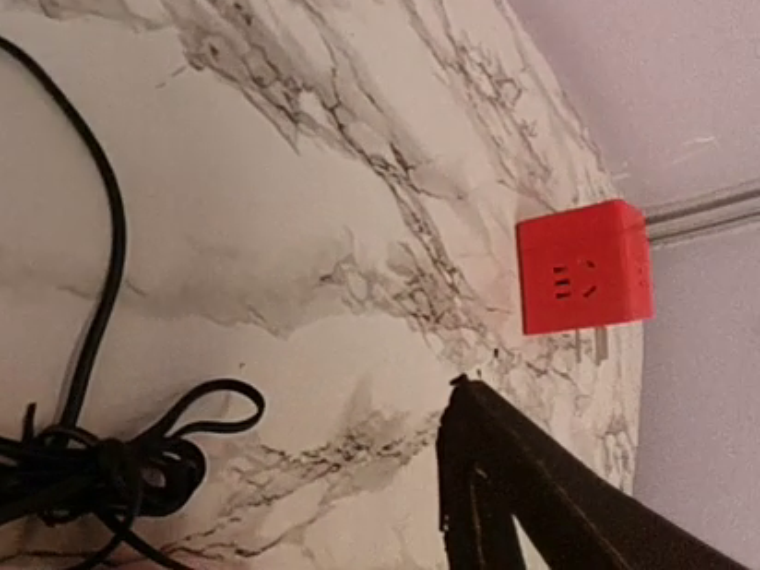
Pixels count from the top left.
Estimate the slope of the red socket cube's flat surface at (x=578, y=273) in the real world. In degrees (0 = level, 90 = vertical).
88 degrees
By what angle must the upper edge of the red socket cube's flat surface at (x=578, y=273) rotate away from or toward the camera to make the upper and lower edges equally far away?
0 degrees
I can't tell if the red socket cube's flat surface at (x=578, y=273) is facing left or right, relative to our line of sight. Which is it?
left
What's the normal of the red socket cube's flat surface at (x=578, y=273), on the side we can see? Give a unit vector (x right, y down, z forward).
[-0.59, -0.01, -0.81]
